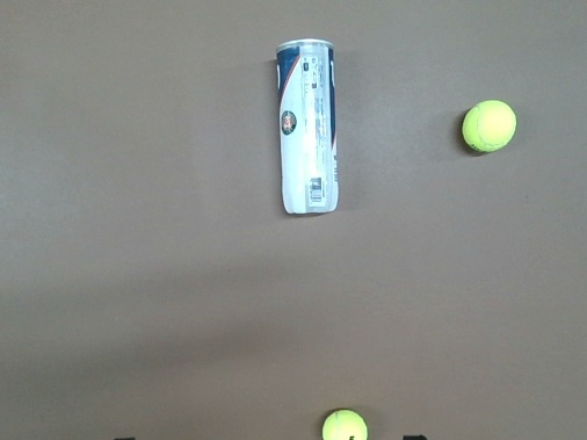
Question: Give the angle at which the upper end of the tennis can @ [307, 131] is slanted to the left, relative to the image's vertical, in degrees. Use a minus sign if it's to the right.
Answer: 3

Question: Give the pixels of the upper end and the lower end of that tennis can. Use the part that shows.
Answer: [301, 40] and [311, 213]

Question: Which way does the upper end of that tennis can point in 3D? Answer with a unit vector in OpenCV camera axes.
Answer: [-0.07, -0.99, -0.09]

